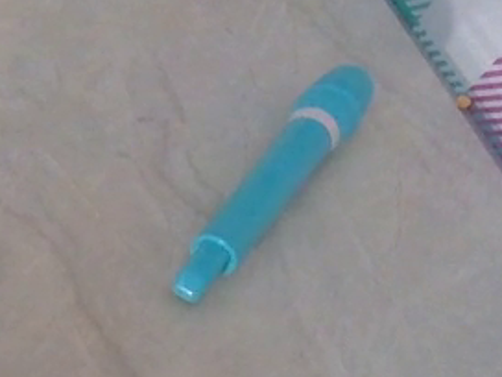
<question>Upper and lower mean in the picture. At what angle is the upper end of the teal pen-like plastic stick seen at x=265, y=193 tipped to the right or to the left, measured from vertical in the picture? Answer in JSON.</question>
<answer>{"direction": "right", "degrees": 39}</answer>
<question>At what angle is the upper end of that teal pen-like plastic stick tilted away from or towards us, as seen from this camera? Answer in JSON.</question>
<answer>{"direction": "away", "degrees": 46}</answer>
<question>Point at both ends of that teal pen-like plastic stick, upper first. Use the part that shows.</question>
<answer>x=363, y=69 and x=181, y=298</answer>
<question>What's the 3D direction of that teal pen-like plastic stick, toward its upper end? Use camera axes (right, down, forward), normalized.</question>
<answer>(0.43, -0.57, 0.70)</answer>
